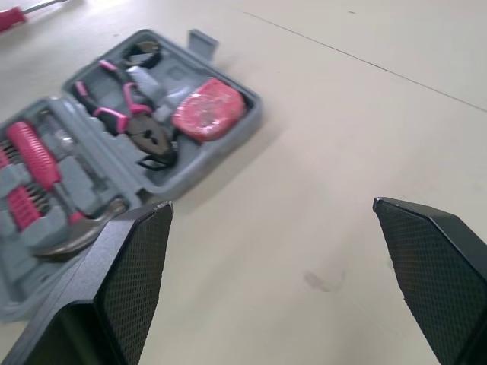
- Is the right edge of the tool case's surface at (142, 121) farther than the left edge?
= Nope.
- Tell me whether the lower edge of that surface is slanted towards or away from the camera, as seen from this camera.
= Towards.
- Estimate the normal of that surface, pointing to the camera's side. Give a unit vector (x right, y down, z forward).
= x=-0.21, y=-0.50, z=-0.84
